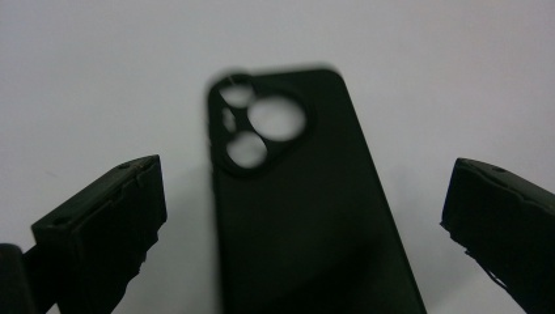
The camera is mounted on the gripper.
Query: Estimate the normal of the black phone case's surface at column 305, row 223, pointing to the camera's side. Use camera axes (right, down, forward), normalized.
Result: x=0.04, y=-0.43, z=-0.90
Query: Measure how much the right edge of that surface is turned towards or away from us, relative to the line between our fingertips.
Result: 2 degrees away from us
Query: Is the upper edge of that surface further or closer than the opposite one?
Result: Further
